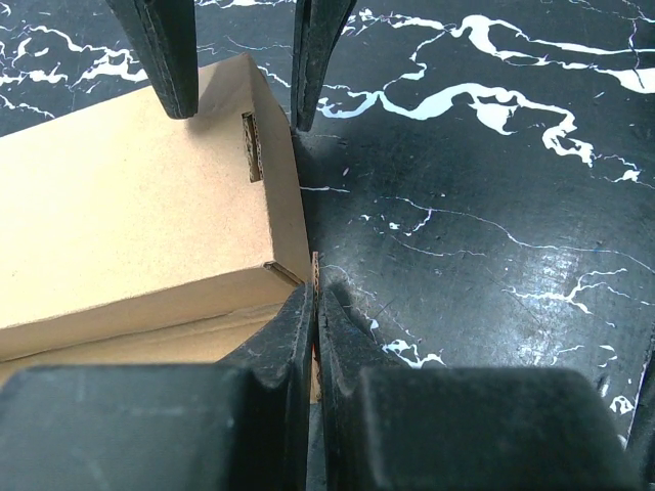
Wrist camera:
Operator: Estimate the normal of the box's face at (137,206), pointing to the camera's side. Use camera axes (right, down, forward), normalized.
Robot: (-0.23, -0.30, -0.93)
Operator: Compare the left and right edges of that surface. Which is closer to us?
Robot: right
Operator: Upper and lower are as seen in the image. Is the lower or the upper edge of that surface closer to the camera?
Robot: lower
